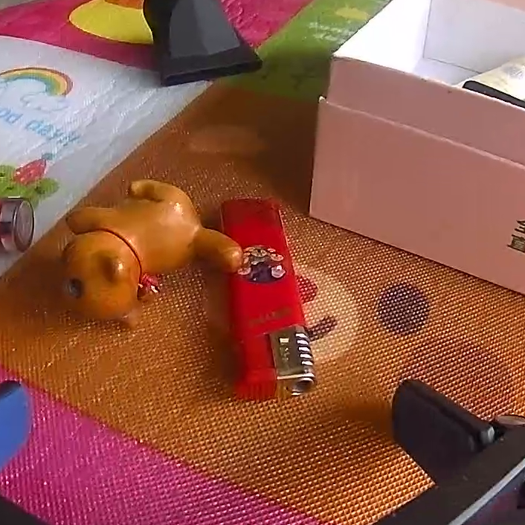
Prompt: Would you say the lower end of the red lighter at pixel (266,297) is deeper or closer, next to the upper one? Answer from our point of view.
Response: Closer.

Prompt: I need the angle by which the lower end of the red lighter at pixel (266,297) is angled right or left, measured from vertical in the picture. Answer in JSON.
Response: {"direction": "right", "degrees": 6}

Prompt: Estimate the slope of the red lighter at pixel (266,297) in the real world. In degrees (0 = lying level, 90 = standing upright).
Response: 0°.

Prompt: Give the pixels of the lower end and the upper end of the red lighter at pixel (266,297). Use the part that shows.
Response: (276,400) and (254,195)

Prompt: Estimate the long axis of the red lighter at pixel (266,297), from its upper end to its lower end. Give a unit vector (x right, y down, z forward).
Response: [0.08, 0.70, -0.71]

